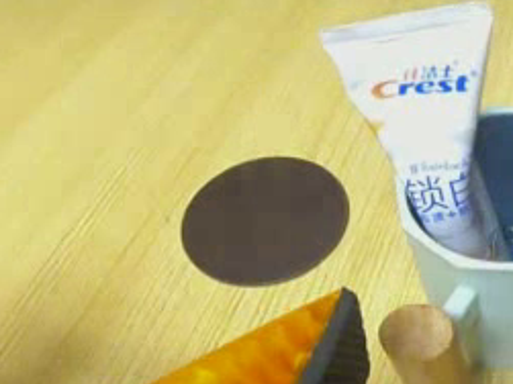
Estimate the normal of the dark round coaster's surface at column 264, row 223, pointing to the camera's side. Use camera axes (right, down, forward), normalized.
(-0.30, -0.63, -0.72)

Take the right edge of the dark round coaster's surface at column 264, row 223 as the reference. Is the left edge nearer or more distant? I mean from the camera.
more distant

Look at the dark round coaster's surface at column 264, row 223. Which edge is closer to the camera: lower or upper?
the lower edge

